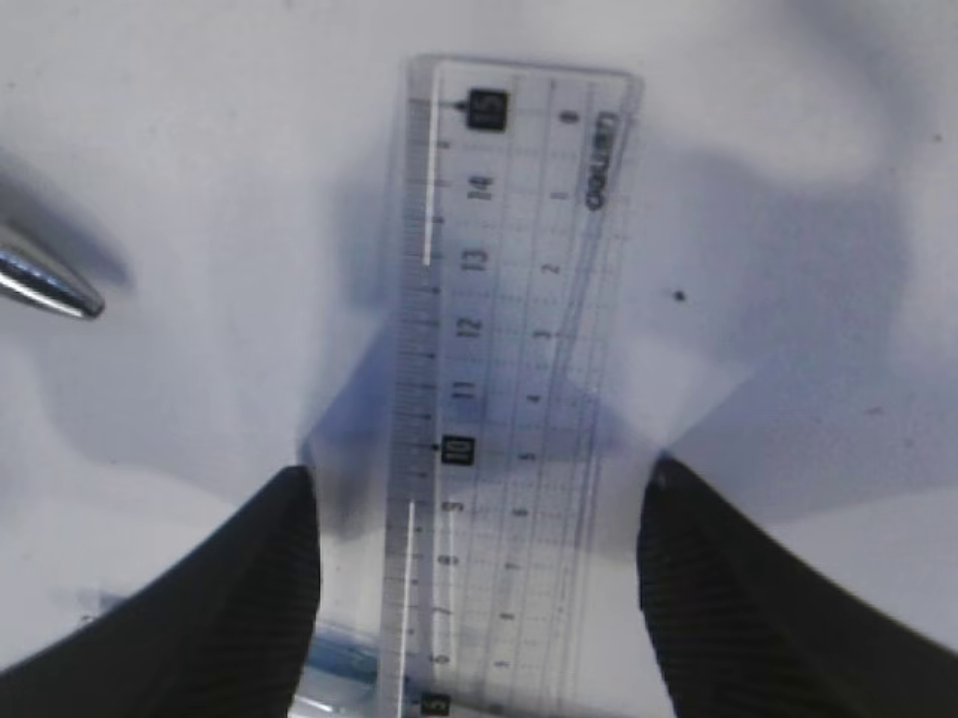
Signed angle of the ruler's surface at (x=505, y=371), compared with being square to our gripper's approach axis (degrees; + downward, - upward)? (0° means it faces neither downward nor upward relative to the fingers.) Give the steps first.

Normal (right, down, forward): x=-0.06, y=0.47, z=-0.88
Fingers: x=-0.02, y=-0.45, z=0.89
Result: 1

